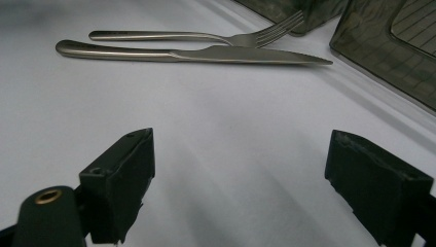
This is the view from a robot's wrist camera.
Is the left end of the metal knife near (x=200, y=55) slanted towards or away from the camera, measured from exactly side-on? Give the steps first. Ends: left (x=57, y=53); right (x=332, y=58)
Axis, right to left (right, down, forward): [-1.00, -0.04, 0.08]
Result: away
